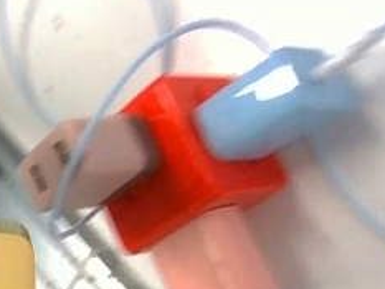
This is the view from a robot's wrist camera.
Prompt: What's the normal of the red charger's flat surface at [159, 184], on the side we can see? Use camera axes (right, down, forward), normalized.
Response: x=-0.56, y=0.06, z=-0.83

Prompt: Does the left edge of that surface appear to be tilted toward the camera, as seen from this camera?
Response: No.

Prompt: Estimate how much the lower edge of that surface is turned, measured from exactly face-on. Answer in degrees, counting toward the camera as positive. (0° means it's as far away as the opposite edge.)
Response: -7

